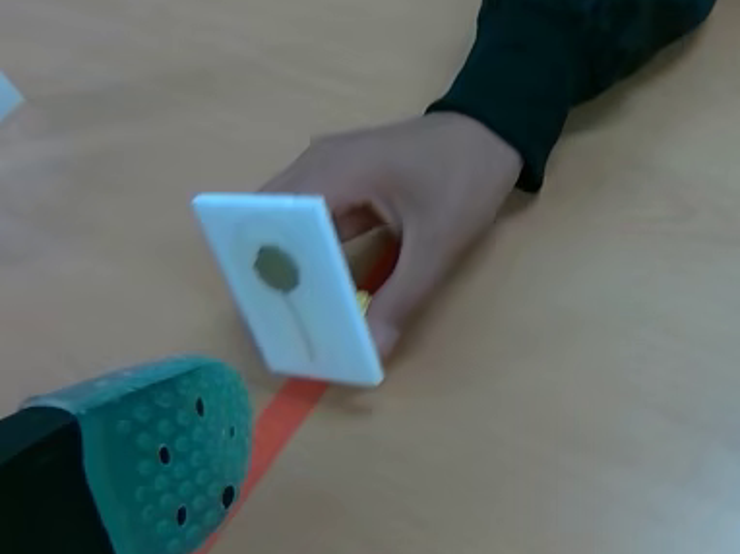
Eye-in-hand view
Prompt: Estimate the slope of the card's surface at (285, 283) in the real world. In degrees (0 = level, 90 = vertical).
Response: 68 degrees.

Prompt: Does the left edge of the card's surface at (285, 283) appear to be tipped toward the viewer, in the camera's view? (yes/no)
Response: No.

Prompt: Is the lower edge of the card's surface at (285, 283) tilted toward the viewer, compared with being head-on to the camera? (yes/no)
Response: No.

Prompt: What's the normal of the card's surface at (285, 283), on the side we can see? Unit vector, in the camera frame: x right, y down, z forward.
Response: x=-0.47, y=0.49, z=-0.74

